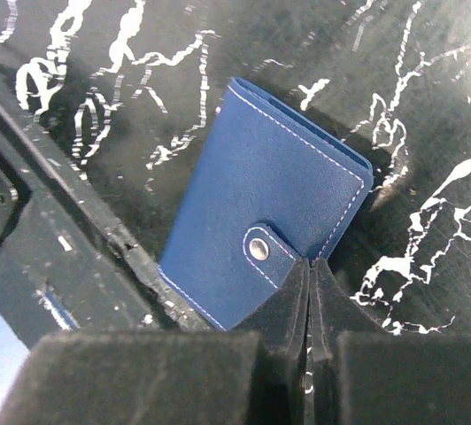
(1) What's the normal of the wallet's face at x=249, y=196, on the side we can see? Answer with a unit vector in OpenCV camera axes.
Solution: x=-0.58, y=0.17, z=-0.80
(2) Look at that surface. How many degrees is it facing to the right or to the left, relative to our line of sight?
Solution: left by 34°
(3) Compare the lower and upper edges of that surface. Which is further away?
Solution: lower
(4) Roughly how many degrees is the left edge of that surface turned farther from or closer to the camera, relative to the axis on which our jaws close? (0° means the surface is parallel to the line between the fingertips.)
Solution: farther by 25°
